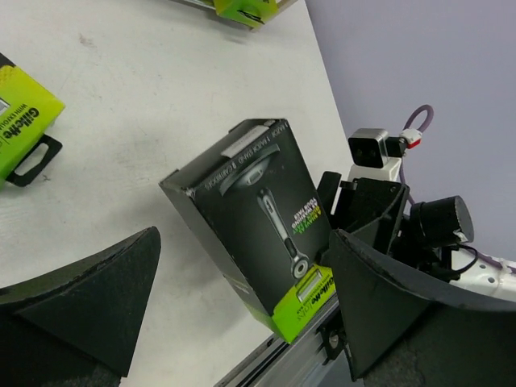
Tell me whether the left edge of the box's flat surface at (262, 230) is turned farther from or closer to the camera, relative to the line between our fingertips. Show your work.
Normal (right, down, forward): [0.57, 0.17, -0.80]
Line between the fingertips: [1.00, 0.01, -0.01]
Result: Closer to the camera.
